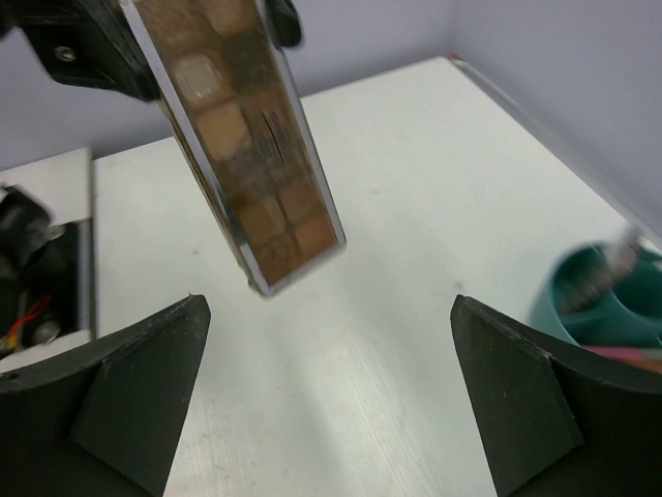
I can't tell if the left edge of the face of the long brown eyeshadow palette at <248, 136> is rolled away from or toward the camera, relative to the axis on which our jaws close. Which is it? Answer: Toward.
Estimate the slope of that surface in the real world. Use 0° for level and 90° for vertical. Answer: 64°.
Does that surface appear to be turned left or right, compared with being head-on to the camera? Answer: Right.
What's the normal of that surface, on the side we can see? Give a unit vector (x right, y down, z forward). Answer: [0.55, 0.25, -0.80]
